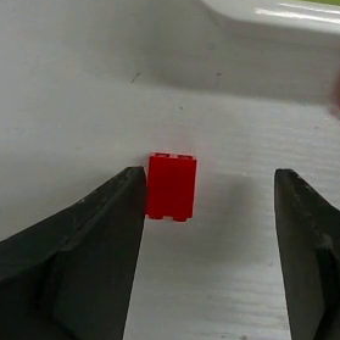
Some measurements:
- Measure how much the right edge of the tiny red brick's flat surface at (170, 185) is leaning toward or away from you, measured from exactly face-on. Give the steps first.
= Normal (right, down, forward): [-0.04, 0.12, -0.99]
Result: 2° toward
